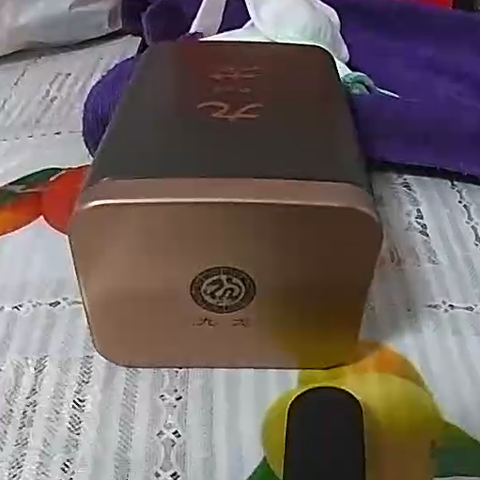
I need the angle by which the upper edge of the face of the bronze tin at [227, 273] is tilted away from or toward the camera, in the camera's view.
toward the camera by 39 deg
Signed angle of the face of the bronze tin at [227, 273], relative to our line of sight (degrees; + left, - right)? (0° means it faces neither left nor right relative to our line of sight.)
1
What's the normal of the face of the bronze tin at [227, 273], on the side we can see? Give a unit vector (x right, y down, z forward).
(0.00, 0.59, -0.81)
